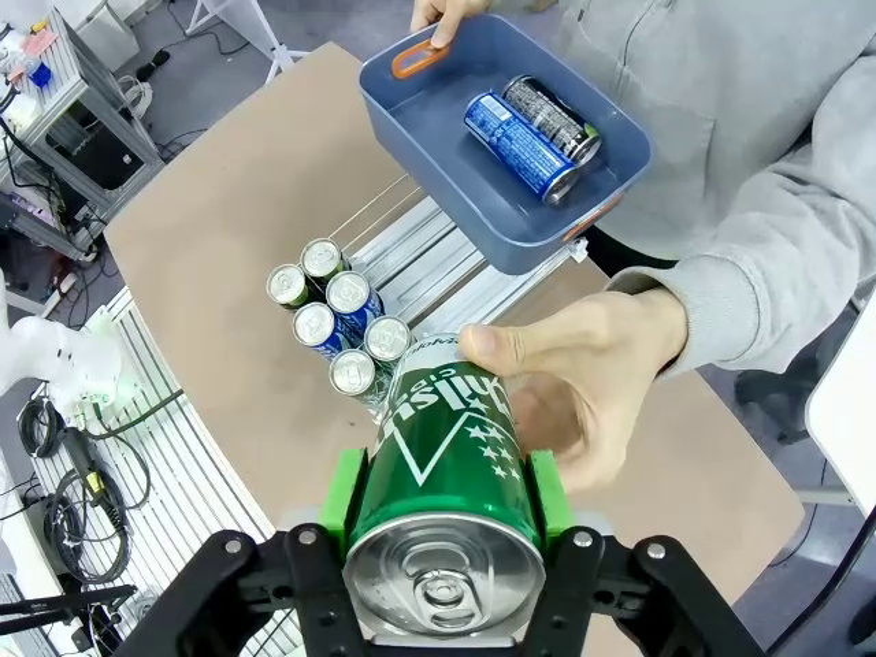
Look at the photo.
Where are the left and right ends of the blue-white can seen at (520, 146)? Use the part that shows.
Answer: (470, 102) and (567, 192)
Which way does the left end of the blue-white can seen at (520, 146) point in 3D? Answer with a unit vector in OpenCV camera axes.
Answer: (-0.62, -0.75, 0.24)
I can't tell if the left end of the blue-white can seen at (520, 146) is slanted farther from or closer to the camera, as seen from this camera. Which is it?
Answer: farther
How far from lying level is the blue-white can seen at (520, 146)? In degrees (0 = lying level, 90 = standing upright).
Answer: 1 deg
